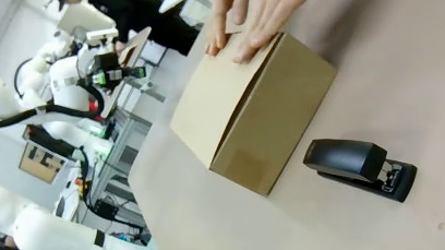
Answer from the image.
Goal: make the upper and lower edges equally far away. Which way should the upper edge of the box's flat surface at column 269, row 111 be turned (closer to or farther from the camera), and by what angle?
turn it 15 deg farther from the camera
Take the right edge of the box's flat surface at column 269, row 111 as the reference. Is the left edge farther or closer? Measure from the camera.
closer
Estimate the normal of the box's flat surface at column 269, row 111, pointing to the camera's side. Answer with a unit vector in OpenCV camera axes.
[0.25, 0.28, -0.93]
